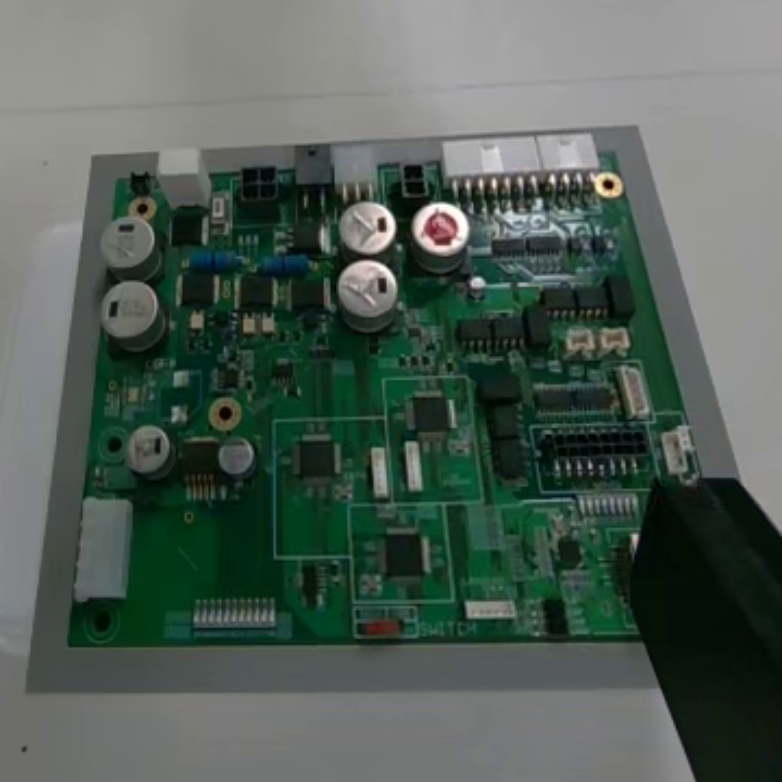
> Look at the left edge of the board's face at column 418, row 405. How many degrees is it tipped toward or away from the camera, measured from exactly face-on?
3 degrees toward the camera.
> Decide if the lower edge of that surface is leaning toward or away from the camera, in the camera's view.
Toward the camera.
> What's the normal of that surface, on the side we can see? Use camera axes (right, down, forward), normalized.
(0.02, -0.25, -0.97)
